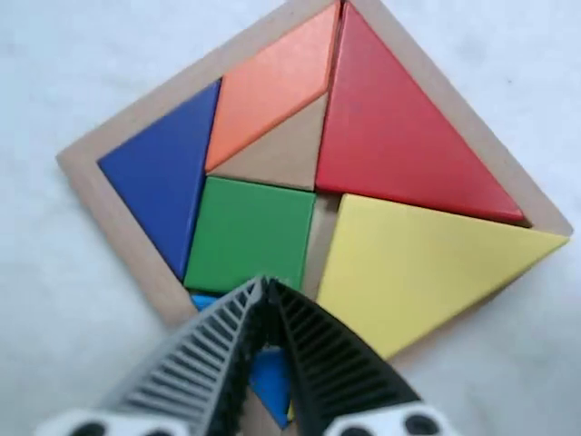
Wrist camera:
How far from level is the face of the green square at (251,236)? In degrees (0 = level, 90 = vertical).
1°.
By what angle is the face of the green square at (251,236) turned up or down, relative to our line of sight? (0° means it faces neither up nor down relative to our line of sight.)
7° up.
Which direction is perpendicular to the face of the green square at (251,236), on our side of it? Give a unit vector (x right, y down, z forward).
(-0.04, -0.16, -0.99)
